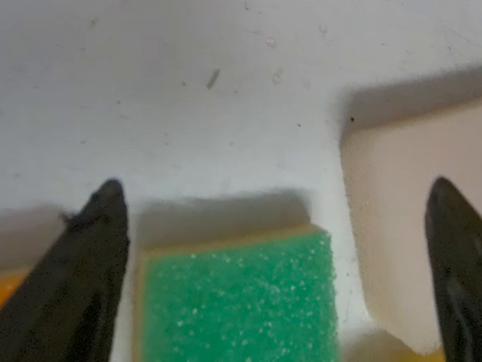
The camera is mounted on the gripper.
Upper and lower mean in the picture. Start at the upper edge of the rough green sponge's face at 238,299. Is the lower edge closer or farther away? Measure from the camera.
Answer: farther away
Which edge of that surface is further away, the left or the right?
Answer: right
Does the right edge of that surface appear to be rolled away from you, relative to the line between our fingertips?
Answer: yes
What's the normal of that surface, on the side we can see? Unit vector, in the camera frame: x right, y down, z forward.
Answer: x=0.35, y=0.22, z=-0.91
